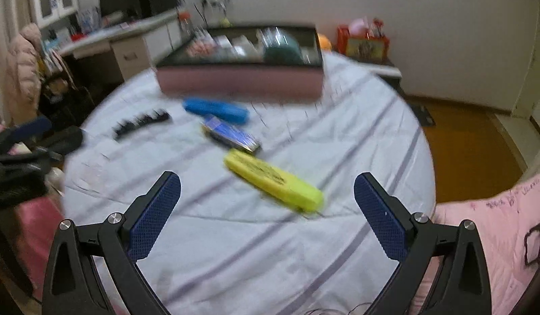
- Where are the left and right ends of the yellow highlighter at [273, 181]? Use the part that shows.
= [227, 153] and [321, 206]
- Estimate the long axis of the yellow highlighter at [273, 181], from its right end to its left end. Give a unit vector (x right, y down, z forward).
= [-0.80, -0.42, 0.43]
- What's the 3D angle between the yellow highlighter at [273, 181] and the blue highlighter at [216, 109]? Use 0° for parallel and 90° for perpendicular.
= 16 degrees.
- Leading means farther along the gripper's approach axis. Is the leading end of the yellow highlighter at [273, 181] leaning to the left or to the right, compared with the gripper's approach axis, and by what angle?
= Left by 53 degrees.
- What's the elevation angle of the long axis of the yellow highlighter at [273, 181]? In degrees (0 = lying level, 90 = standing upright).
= 1 degree.
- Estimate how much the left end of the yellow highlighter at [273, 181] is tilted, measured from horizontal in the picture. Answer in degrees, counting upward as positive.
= 29
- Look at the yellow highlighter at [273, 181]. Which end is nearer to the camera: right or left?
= Right.
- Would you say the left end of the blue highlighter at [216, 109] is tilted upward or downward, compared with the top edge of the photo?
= Up.
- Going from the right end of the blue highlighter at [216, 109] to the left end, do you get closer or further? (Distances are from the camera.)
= Further.
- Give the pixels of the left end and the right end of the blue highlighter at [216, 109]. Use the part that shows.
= [183, 102] and [248, 116]
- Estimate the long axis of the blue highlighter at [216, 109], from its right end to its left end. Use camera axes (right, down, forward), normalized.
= [-0.93, -0.25, 0.26]
